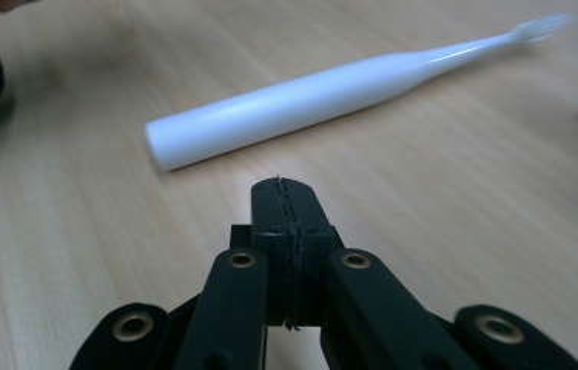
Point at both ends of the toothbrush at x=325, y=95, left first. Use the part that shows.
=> x=150, y=149 and x=571, y=20
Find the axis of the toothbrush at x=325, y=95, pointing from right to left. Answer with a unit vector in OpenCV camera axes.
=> (-0.93, 0.31, -0.21)
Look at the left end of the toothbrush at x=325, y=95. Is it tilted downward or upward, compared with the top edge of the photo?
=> Down.
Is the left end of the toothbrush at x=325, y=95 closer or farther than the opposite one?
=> Closer.
